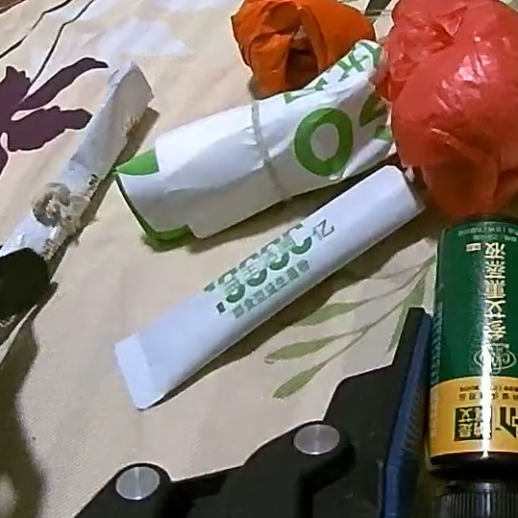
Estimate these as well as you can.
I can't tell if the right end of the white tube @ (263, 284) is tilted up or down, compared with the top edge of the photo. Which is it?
up
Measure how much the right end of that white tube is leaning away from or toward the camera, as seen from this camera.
9 deg toward the camera
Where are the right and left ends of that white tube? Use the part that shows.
(410, 184) and (120, 386)
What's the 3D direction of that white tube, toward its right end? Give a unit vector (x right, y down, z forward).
x=0.82, y=-0.56, z=-0.13
